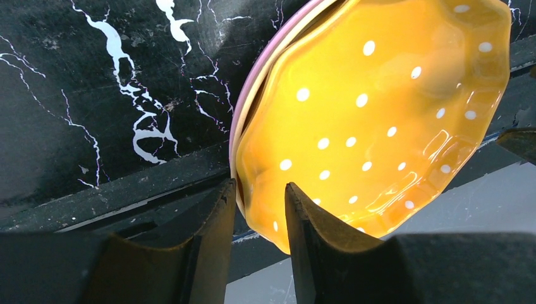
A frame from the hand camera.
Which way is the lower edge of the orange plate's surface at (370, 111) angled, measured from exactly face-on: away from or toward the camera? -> away
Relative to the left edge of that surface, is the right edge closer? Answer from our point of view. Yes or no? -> no
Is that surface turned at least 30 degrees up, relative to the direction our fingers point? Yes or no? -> no
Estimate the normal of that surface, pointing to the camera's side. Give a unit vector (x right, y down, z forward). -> x=0.37, y=0.50, z=-0.78
